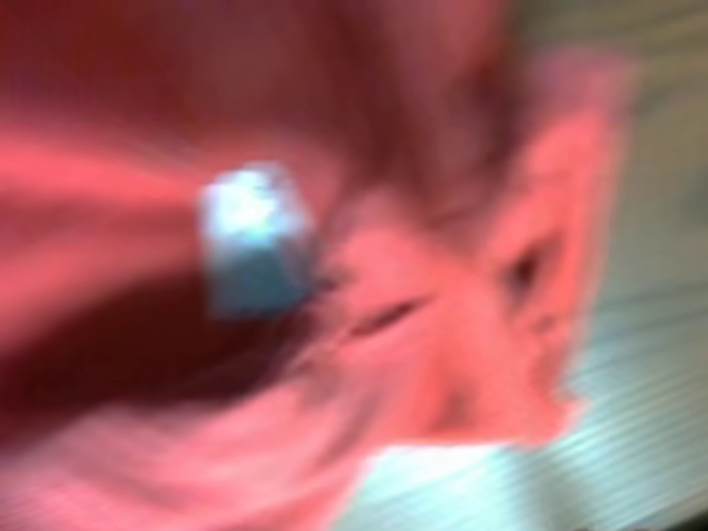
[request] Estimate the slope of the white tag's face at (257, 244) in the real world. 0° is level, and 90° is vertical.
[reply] 7°.
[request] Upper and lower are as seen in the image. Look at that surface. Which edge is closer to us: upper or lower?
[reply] Upper.
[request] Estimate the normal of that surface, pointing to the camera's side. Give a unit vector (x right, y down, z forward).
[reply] x=-0.02, y=0.18, z=-0.98
